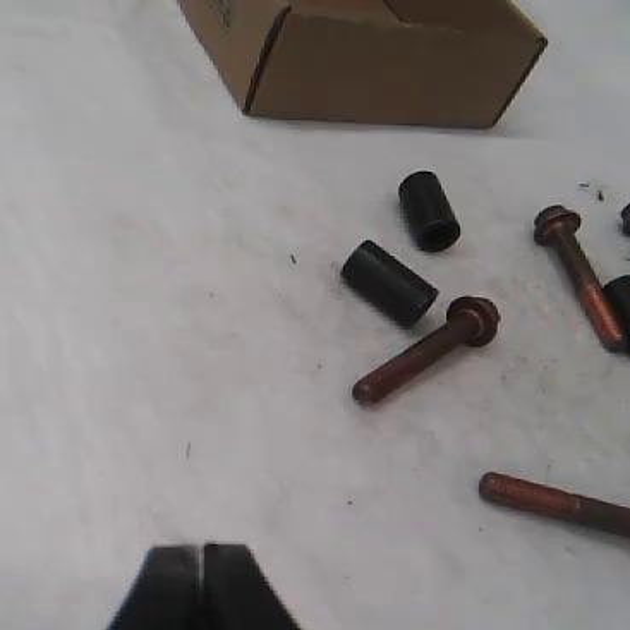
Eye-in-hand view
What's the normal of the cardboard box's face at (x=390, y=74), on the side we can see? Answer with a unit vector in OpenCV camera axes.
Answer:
x=0.41, y=0.74, z=-0.54
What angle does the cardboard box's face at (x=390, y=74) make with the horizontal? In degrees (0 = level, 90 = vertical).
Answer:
89 degrees
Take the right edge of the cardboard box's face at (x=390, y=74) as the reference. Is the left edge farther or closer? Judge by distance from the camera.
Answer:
Closer
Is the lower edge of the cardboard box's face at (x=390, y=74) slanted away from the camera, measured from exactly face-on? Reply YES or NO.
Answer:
YES
